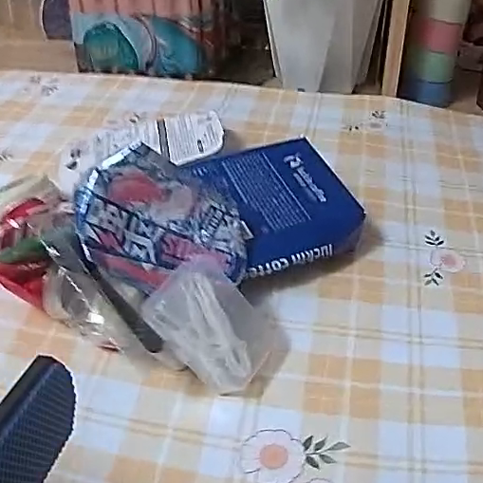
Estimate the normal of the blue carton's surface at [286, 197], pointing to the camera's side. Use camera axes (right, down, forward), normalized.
x=-0.05, y=-0.71, z=-0.70
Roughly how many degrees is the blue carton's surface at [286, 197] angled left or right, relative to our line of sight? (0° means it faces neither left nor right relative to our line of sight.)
0 deg.
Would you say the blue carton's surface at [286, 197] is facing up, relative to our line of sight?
Yes.
